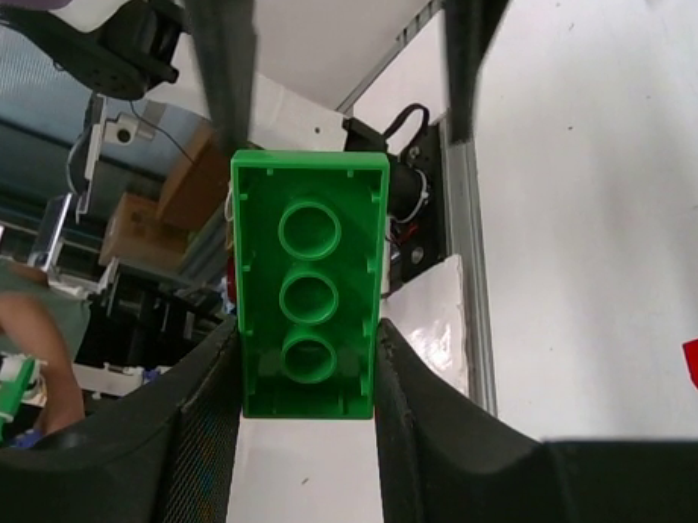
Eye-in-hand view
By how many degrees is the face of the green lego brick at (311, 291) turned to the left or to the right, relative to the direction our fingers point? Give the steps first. Normal (right, down, forward): [0.06, 0.34, -0.94]
Fingers: [-0.01, -0.77, 0.63]
Result: right by 3°
